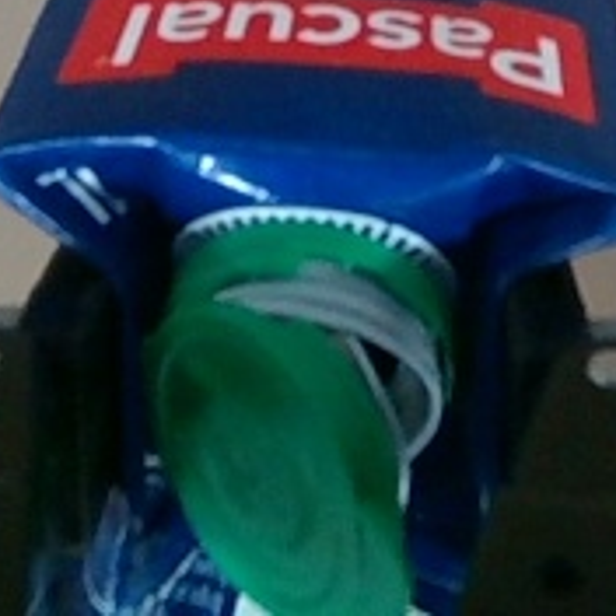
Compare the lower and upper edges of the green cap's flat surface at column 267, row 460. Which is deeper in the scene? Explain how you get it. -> Normal (right, down, forward): (-0.42, 0.36, -0.84)
Result: The lower edge.
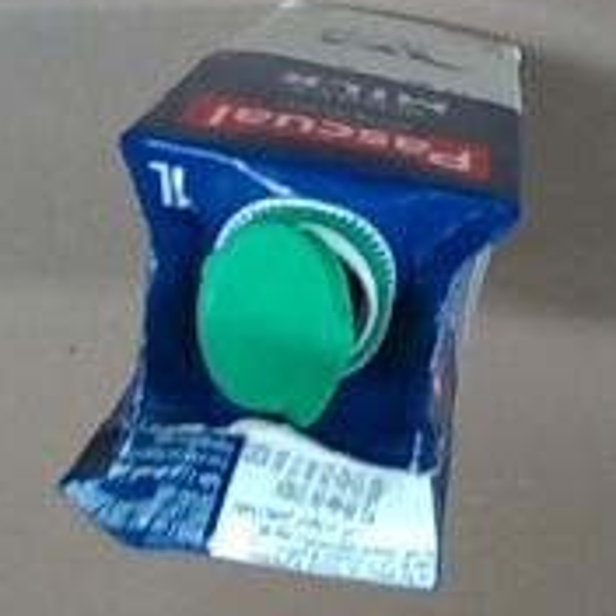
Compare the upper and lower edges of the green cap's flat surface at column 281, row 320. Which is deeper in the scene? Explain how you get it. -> Normal (right, down, forward): (-0.21, 0.15, -0.97)
Result: The lower edge.
